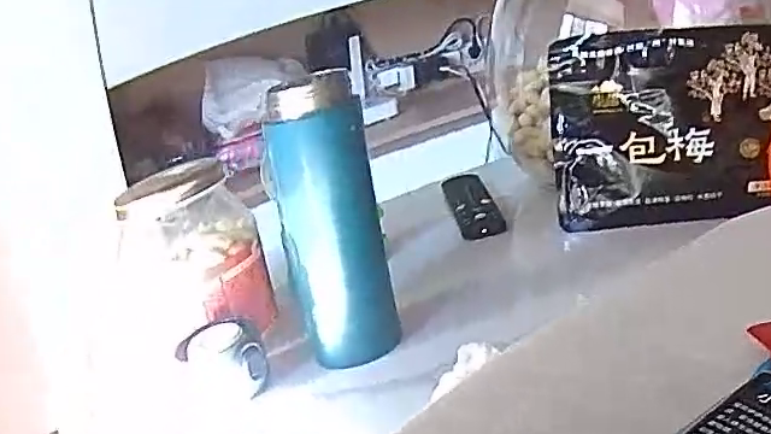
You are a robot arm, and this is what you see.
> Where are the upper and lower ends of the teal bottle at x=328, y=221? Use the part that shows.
x=302, y=77 and x=362, y=364
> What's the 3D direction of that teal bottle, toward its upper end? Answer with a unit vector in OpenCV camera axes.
(-0.22, -0.94, -0.25)
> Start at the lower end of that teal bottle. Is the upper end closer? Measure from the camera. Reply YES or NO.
YES
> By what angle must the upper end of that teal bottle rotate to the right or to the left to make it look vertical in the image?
Turn it 12° right
